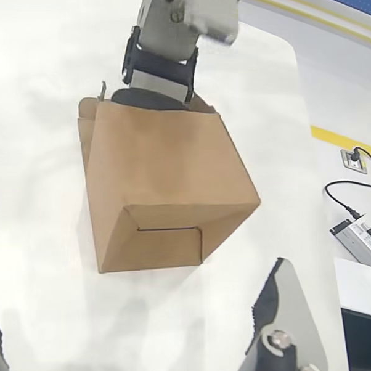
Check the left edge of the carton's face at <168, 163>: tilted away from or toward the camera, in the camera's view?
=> Toward the camera
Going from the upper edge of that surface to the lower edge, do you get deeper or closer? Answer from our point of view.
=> Closer
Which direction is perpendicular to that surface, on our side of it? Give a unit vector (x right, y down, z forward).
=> (0.31, -0.66, -0.68)
